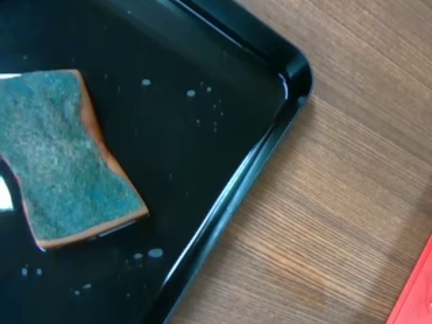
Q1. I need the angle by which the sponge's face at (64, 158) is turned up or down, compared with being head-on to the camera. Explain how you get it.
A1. Normal (right, down, forward): (0.11, -0.14, -0.98)
Result: Up by 8 degrees

